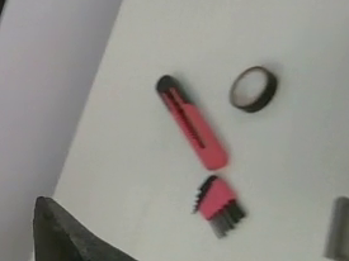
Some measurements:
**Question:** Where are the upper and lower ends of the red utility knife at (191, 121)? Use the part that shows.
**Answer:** (162, 76) and (221, 168)

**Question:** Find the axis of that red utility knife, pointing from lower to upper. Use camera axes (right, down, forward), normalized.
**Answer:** (-0.34, -0.61, 0.72)

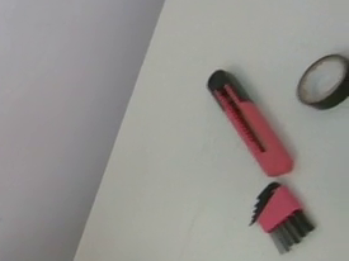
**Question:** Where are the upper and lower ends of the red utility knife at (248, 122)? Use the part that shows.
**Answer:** (214, 72) and (283, 174)

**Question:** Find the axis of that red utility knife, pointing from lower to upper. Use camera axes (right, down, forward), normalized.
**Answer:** (-0.29, -0.61, 0.74)

